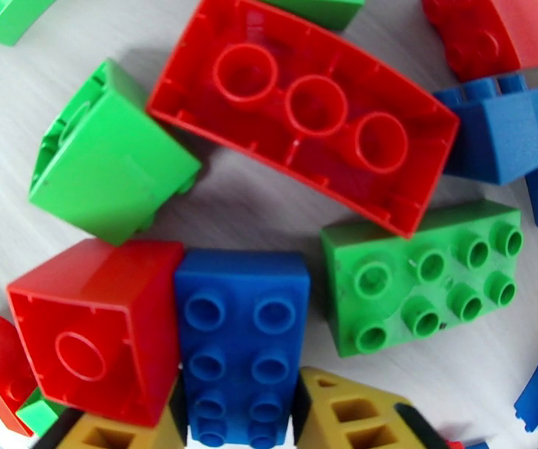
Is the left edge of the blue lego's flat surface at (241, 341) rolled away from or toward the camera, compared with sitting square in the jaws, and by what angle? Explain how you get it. Normal (right, down, forward): x=0.00, y=0.22, z=-0.98
Line between the fingertips: x=1.00, y=-0.01, z=0.07
Result: 4° away
